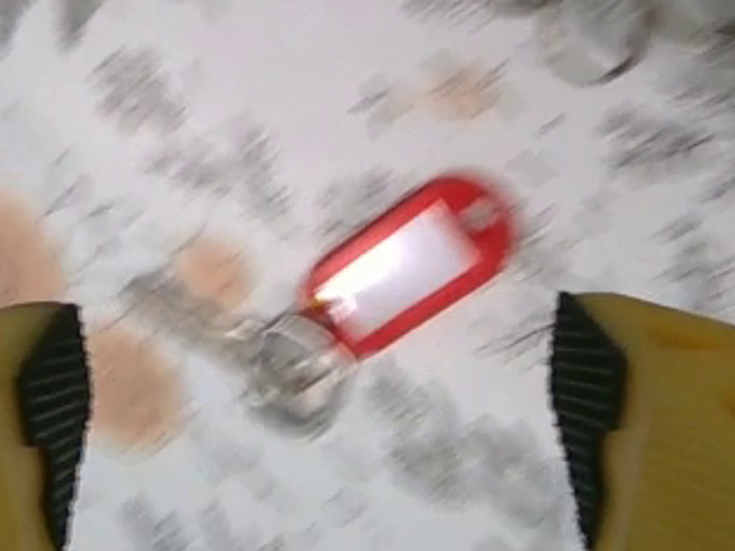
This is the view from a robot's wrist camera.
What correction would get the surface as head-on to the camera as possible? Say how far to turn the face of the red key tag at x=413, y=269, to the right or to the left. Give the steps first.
Normal (right, down, forward): [-0.24, 0.37, -0.90]
Result: turn it 12 degrees to the right
